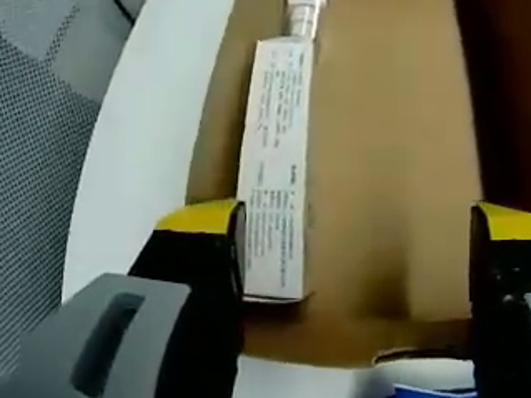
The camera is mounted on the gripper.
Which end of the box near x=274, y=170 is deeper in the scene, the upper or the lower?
The upper end.
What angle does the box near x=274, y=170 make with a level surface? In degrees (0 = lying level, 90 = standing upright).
1 degree.
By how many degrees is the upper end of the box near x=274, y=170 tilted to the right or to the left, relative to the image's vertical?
To the right by 1 degree.
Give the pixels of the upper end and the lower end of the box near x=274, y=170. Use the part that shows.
x=280, y=37 and x=277, y=301
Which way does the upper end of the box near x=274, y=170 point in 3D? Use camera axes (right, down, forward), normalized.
(0.03, -0.98, 0.18)
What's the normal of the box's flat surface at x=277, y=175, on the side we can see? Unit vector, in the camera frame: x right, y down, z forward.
(-0.21, -0.18, -0.96)
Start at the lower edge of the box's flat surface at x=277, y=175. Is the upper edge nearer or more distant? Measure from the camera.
More distant.
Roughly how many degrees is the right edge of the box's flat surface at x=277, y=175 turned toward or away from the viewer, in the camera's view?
Toward the viewer by 11 degrees.
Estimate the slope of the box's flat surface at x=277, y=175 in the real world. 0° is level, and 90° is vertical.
2 degrees.
